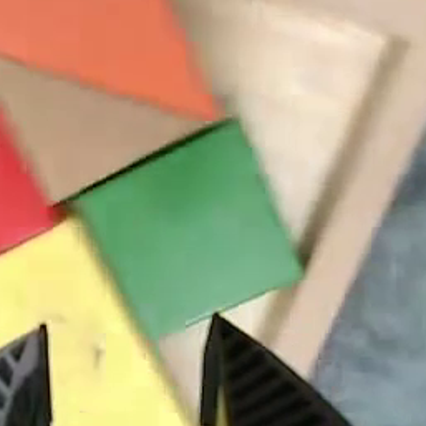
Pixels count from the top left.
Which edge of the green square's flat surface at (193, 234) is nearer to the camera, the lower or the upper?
the upper edge
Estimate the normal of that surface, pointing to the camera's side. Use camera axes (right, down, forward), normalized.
[0.10, 0.39, -0.92]
